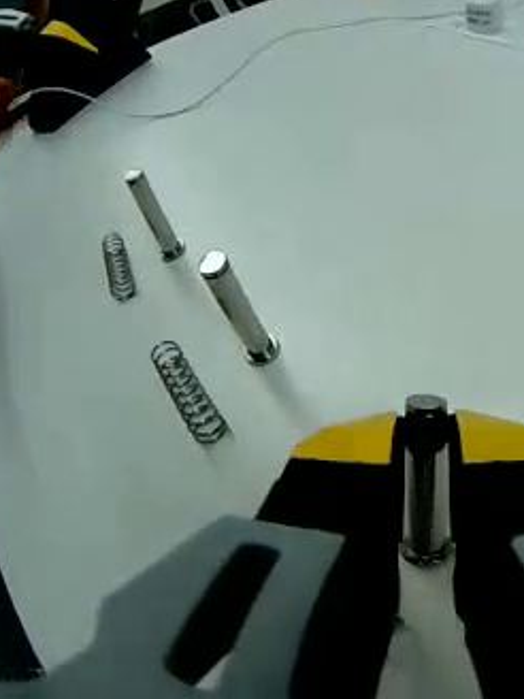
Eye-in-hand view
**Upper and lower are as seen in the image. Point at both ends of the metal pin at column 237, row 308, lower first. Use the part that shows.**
column 270, row 361 and column 206, row 254

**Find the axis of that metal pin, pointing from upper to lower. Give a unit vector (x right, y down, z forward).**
(0.33, 0.52, 0.79)

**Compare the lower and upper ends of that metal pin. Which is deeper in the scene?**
the lower end

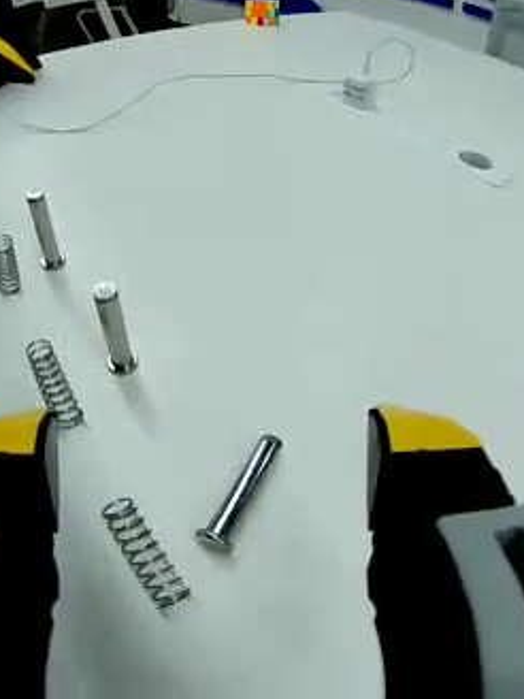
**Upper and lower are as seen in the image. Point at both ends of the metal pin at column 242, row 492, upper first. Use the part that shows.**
column 273, row 435 and column 208, row 547

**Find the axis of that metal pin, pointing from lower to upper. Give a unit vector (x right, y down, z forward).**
(0.40, -0.68, 0.62)

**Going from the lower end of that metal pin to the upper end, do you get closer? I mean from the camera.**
no

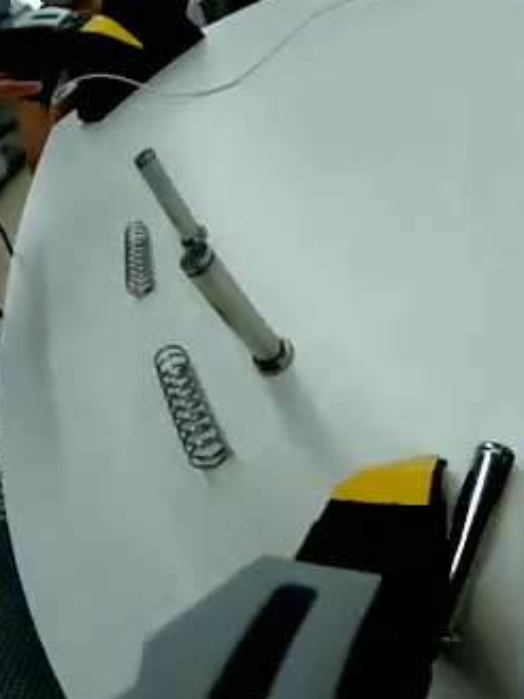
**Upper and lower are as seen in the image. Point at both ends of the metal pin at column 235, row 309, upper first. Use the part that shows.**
column 189, row 246 and column 285, row 369

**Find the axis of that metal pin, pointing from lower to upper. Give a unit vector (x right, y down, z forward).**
(-0.44, -0.49, -0.75)

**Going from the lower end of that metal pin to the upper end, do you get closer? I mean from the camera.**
yes

